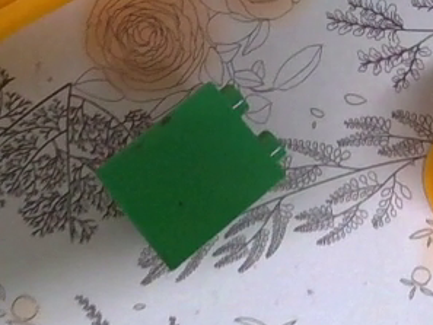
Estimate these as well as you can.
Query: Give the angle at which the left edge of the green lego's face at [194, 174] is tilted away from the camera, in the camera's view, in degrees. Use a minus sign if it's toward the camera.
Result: -3
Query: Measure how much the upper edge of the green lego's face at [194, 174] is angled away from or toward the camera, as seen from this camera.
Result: 2 deg away from the camera
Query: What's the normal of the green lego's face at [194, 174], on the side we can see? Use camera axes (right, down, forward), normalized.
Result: (0.09, -0.05, -0.99)
